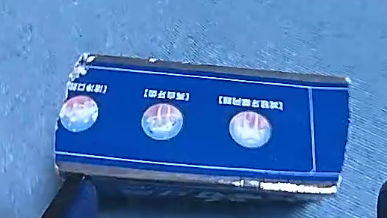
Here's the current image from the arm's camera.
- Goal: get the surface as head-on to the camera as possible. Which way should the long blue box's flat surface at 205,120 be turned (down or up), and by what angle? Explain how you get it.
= Normal (right, down, forward): x=-0.01, y=-0.46, z=-0.89
Result: Turn it down by 26 degrees.
